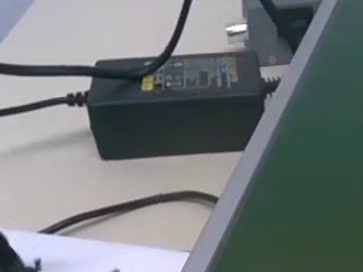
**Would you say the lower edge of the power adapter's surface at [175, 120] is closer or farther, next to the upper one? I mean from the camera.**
farther

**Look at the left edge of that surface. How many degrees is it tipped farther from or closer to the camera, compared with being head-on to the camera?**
3° farther from the camera

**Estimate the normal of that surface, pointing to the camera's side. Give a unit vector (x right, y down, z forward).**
(-0.04, 0.44, -0.90)

